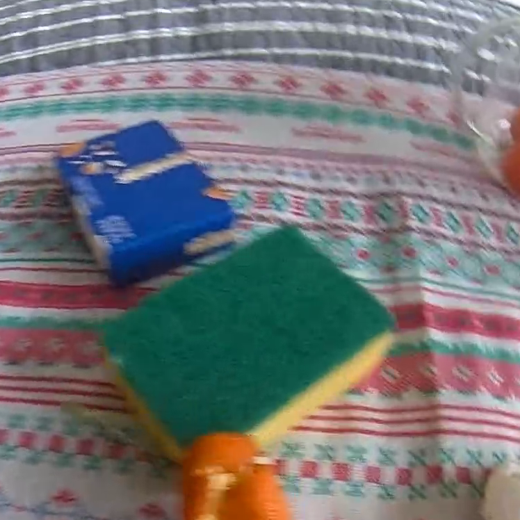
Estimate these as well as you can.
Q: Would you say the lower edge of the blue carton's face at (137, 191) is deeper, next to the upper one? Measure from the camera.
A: Nope
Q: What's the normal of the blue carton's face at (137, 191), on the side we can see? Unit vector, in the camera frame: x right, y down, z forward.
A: [0.08, -0.70, -0.71]
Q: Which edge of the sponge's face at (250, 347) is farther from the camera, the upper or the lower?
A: Upper
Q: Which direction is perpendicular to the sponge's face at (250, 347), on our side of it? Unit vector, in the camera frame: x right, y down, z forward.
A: [0.07, -0.68, -0.73]
